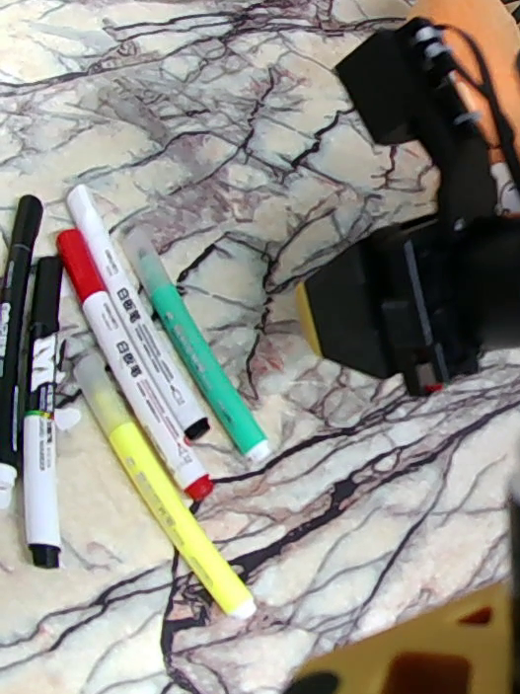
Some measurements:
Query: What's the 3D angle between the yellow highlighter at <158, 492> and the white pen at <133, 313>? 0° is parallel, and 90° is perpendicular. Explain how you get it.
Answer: Ends: lower <250, 616>; upper <81, 358>
Axis, upper to lower (right, down, forward): [0.55, 0.80, -0.23]
Other ends: upper <75, 186>; lower <203, 435>
Other axis, lower to upper: [-0.54, -0.81, 0.22]
Result: 1°.
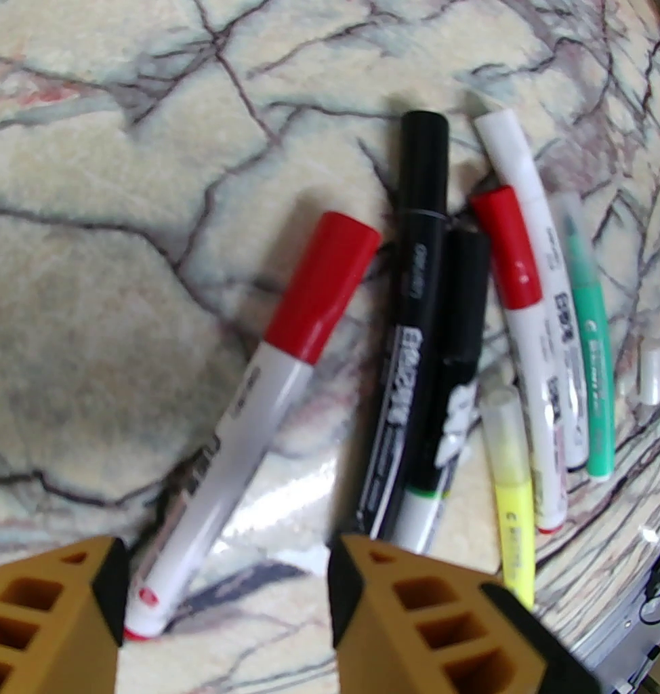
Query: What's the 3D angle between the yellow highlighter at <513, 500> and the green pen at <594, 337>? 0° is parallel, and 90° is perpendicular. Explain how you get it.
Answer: Ends: lower <519, 610>; upper <494, 387>
Axis, upper to lower (right, down, forward): [0.36, 0.90, 0.24]
Other ends: upper <563, 196>; lower <599, 480>
Other axis, lower to upper: [-0.34, -0.90, -0.26]
Result: 2°.
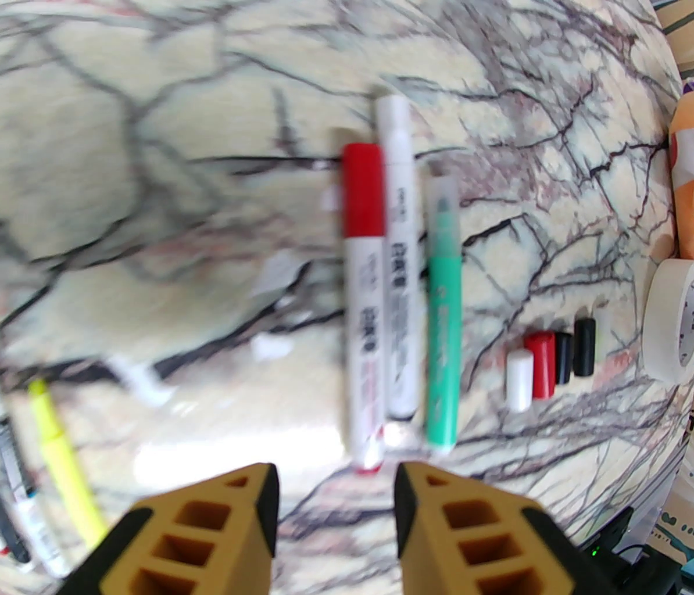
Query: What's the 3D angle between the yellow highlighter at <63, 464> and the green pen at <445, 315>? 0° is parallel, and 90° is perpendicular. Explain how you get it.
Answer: Ends: upper <34, 379>; lower <102, 544>
Axis, lower to upper (right, down, forward): [-0.14, -0.98, -0.11]
Other ends: upper <442, 176>; lower <439, 453>
Other axis, lower to upper: [-0.03, -0.99, -0.12]
Result: 7°.
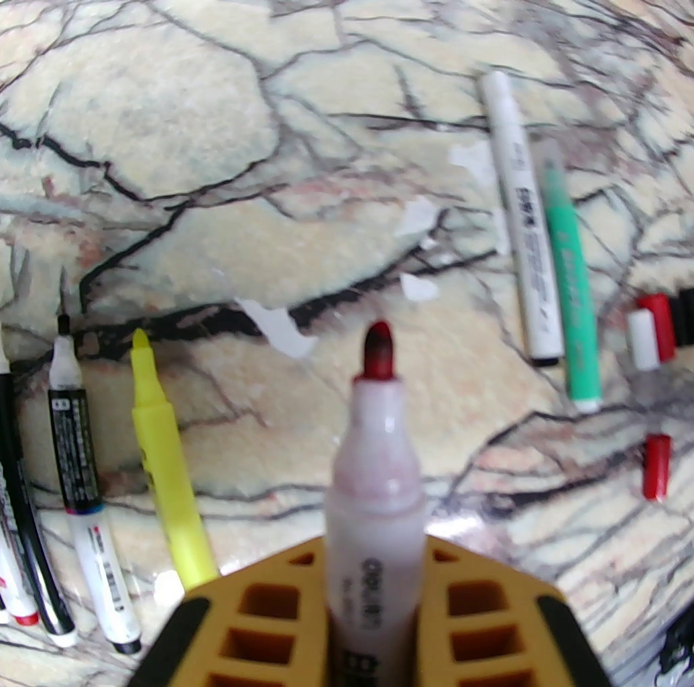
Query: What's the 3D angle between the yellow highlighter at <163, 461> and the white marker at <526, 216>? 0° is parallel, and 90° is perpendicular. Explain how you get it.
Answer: Ends: upper <138, 329>; lower <203, 587>
Axis, lower to upper (right, down, forward): [-0.20, -0.98, 0.05]
Other ends: upper <492, 71>; lower <546, 365>
Other axis, lower to upper: [-0.10, -0.99, 0.04]
Result: 6°.
